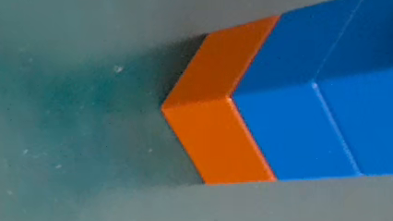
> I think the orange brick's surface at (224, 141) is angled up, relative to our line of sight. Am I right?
nope
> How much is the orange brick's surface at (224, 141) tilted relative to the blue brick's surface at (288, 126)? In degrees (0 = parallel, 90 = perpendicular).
3°
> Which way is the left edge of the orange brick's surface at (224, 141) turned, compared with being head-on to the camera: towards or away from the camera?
away from the camera
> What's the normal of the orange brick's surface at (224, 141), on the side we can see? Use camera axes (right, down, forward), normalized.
[-0.44, 0.62, -0.64]
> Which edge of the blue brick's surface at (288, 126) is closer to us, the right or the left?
the right edge
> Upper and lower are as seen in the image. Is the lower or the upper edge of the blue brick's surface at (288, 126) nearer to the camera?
the upper edge
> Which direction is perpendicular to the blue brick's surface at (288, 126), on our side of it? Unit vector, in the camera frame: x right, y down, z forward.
[-0.48, 0.58, -0.66]
